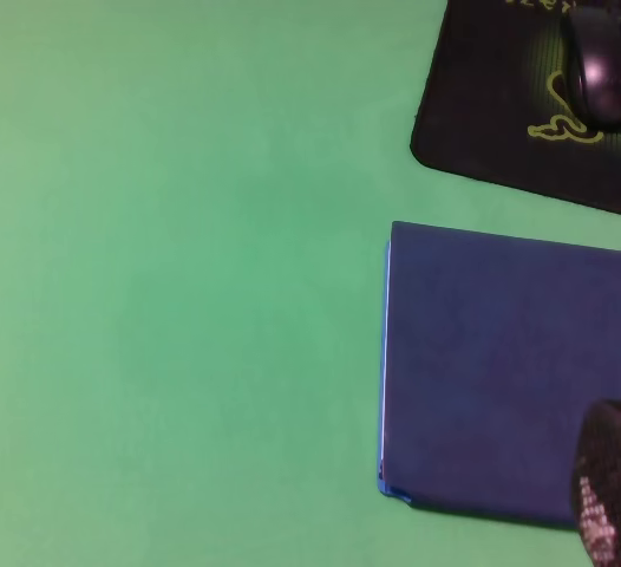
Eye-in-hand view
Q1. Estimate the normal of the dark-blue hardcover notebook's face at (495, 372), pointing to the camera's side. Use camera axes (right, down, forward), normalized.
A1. [0.10, -0.48, -0.87]

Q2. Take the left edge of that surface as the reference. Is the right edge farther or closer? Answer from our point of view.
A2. Farther.

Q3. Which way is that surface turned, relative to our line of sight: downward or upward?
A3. Upward.

